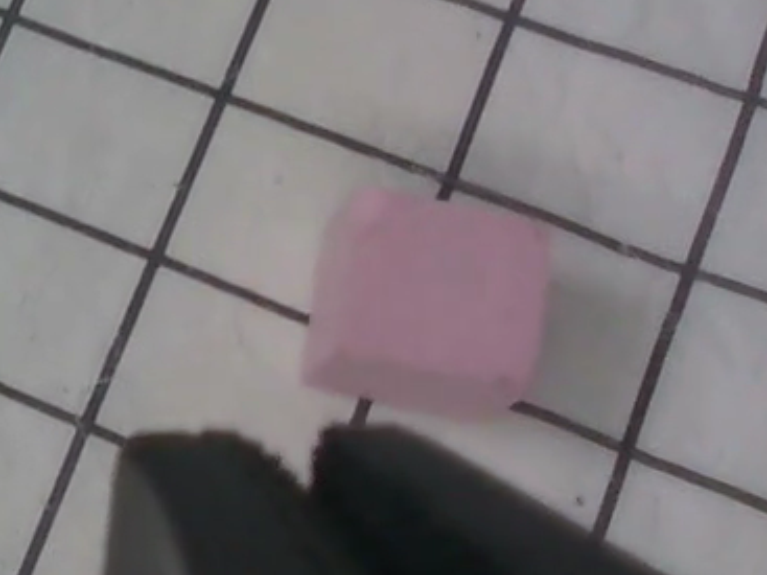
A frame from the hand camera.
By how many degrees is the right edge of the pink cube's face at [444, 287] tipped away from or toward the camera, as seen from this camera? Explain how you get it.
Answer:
Normal (right, down, forward): [0.20, -0.24, -0.95]
Result: Away by 14 degrees.
